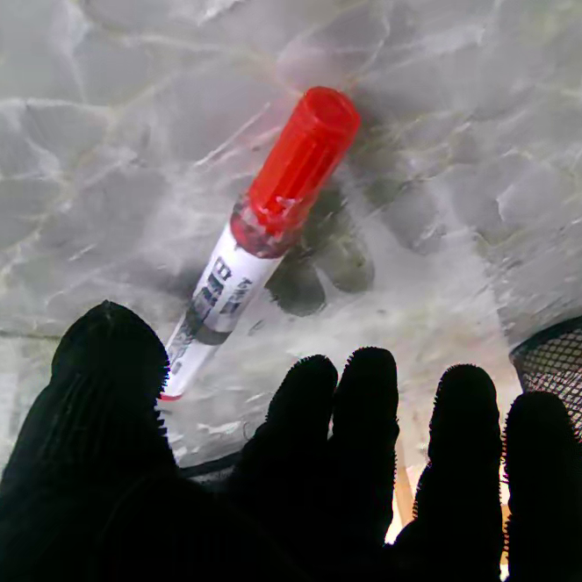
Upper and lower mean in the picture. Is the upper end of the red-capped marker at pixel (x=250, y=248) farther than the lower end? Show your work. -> Ends: upper (x=344, y=94); lower (x=161, y=398)
Axis, lower to upper (right, down, forward): (0.41, -0.51, -0.76)
Result: No
